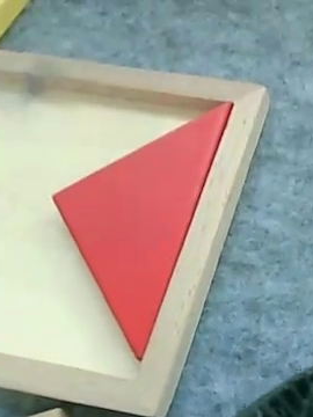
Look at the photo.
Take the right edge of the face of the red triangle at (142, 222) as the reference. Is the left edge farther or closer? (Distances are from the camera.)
farther
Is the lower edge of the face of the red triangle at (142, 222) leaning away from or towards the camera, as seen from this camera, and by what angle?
towards by 28°
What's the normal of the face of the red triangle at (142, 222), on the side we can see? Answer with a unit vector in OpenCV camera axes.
[-0.35, -0.47, -0.81]
